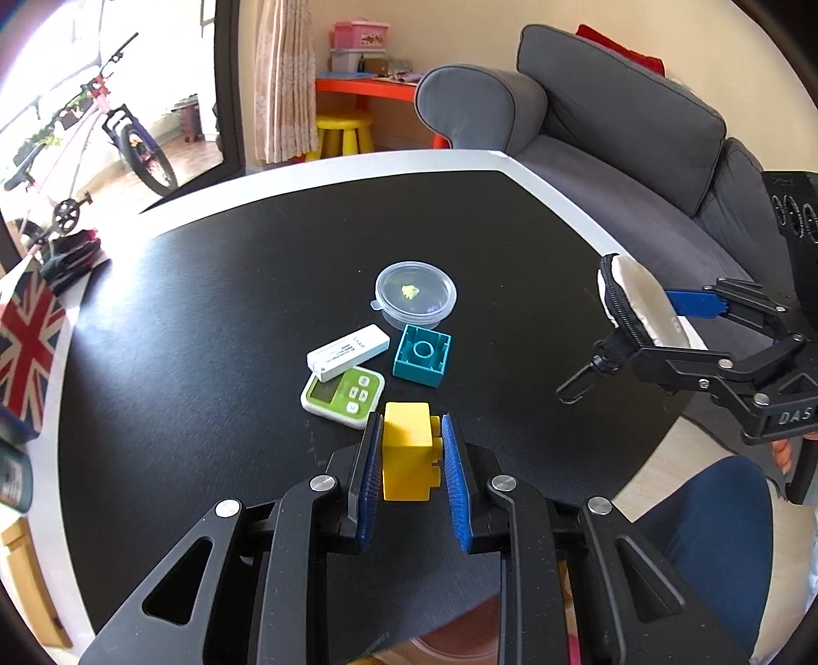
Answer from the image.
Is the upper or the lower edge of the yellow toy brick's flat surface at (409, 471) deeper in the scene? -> The lower edge
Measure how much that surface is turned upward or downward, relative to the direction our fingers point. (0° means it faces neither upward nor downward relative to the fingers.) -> 10° downward
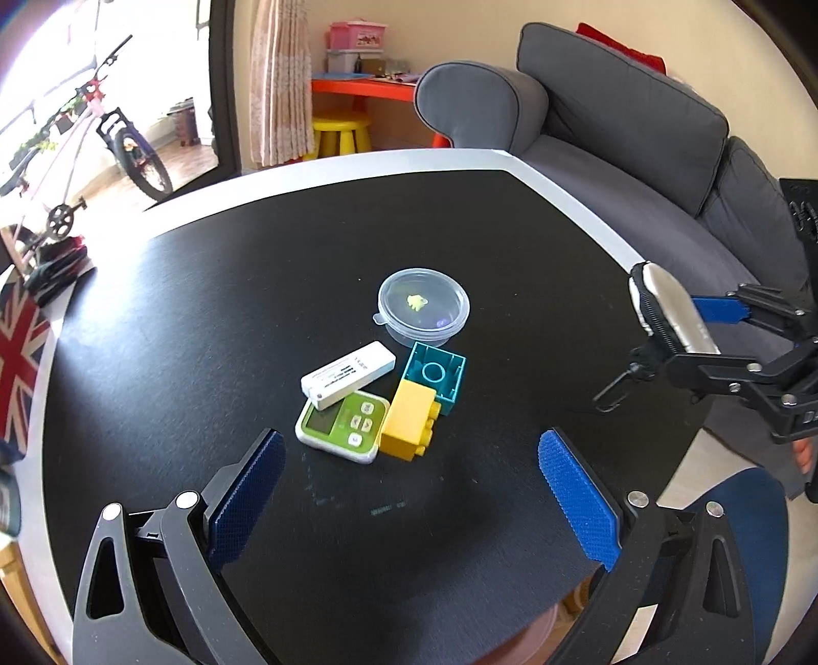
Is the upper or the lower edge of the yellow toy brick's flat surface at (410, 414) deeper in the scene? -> The upper edge
